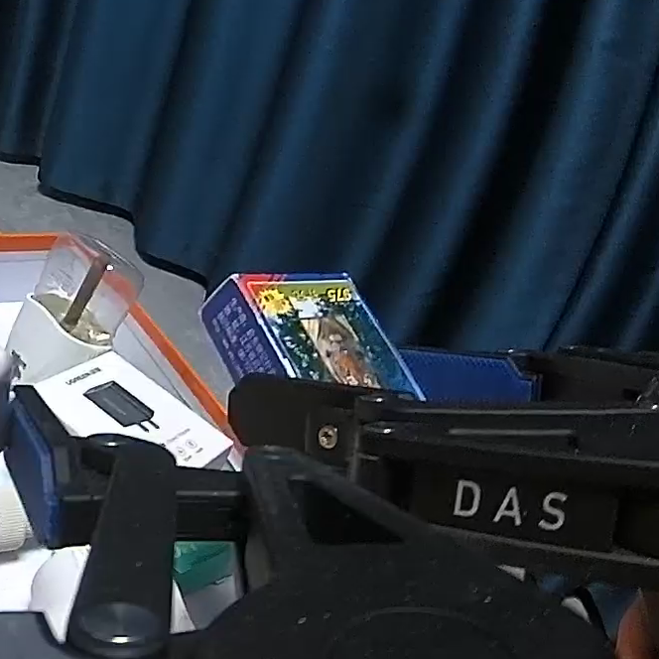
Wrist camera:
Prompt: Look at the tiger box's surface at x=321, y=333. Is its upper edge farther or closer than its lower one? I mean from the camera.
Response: farther

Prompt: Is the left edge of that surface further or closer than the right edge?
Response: closer

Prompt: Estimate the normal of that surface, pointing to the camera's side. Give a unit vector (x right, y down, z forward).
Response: [0.60, -0.59, -0.54]

